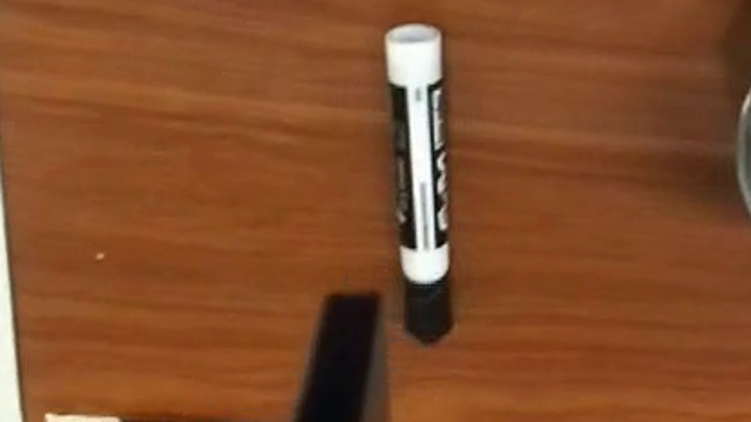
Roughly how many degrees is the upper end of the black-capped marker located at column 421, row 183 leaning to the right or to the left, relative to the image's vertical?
3 degrees left

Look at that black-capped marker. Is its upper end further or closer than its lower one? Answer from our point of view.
closer

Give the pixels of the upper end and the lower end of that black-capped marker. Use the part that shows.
column 413, row 24 and column 428, row 343

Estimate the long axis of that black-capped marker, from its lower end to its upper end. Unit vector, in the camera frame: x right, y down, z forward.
x=-0.06, y=-0.88, z=-0.47

